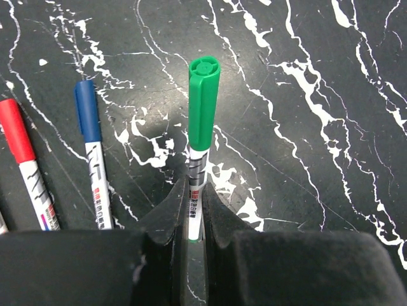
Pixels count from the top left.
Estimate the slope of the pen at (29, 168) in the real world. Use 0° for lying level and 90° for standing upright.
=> 1 degree
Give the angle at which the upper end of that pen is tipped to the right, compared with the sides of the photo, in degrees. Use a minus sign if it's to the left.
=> -19
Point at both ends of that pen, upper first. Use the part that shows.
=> (6, 99) and (51, 232)
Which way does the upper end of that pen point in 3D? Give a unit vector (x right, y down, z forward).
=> (-0.23, -0.96, -0.14)
